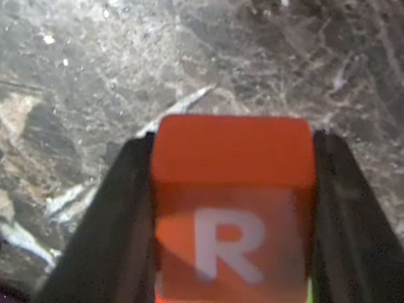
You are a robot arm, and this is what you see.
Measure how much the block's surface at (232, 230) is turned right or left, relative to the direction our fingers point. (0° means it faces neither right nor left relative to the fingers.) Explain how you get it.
Normal (right, down, forward): [-0.08, 0.61, -0.79]
Fingers: [0.04, -0.80, 0.59]
Result: left by 2 degrees
